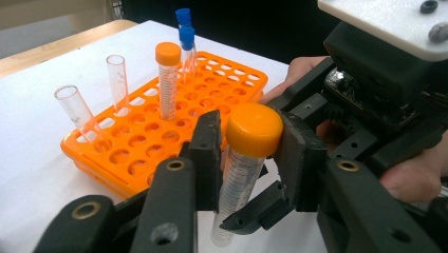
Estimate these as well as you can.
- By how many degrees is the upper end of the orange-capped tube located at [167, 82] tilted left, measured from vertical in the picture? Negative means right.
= -1
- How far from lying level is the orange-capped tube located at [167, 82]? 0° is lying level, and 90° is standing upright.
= 82°
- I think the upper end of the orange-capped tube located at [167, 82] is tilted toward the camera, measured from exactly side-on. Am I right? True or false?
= true
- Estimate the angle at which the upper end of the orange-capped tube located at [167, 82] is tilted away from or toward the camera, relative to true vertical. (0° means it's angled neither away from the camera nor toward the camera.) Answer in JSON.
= {"direction": "toward", "degrees": 7}
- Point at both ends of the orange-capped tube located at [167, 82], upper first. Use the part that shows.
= [168, 43] and [167, 119]
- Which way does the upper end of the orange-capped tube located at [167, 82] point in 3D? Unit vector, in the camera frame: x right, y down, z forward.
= (0.20, -0.64, -0.74)
